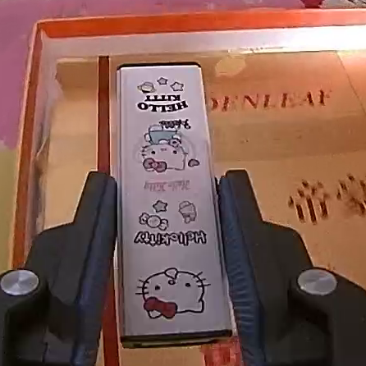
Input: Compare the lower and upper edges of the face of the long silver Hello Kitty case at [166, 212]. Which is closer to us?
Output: the lower edge
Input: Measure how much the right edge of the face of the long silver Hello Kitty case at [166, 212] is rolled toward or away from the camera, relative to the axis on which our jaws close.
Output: away from the camera by 3°
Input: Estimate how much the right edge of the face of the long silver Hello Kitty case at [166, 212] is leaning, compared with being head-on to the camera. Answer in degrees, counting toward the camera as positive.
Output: -4
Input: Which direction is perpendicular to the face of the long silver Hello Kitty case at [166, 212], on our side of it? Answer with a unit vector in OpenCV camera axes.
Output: x=0.09, y=-0.39, z=-0.91
